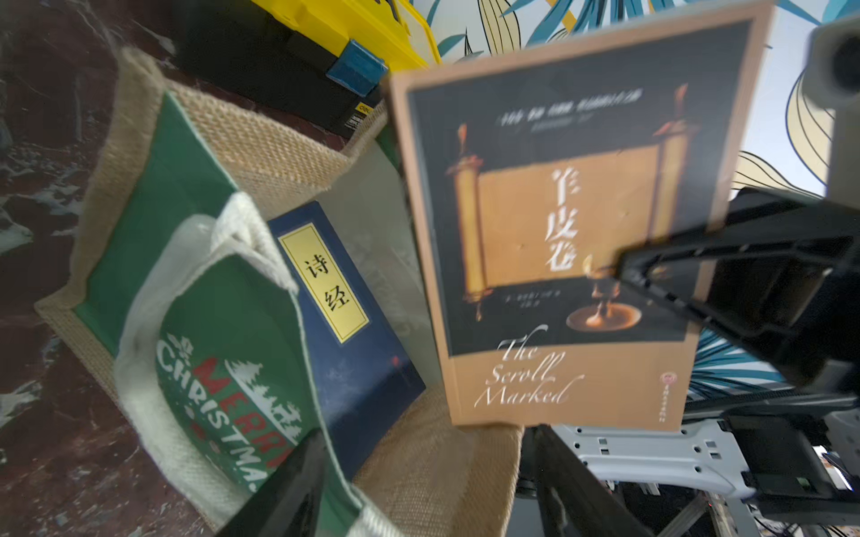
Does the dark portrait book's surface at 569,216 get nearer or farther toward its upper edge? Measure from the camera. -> Nearer
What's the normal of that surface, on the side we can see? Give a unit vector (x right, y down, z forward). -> (-0.05, 0.41, -0.91)
